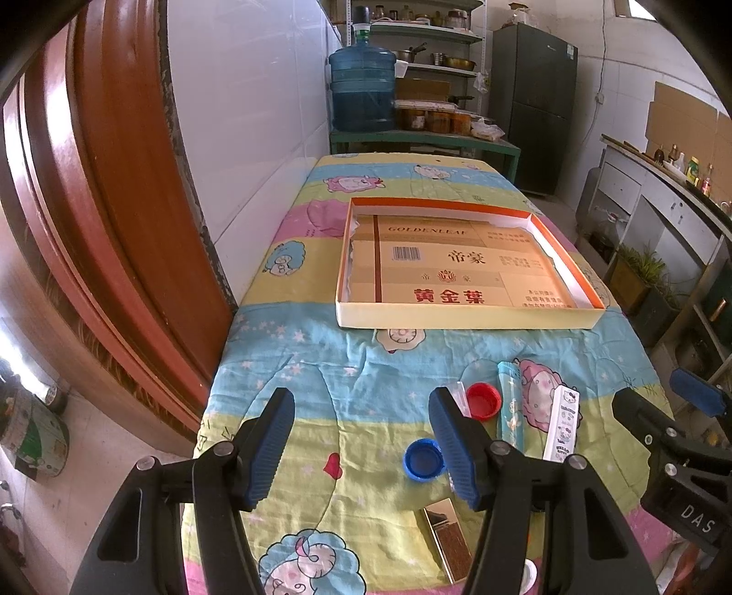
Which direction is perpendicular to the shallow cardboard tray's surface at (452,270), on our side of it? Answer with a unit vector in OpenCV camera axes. x=0.00, y=-0.72, z=-0.70
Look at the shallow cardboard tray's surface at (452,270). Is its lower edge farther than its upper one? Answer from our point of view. No
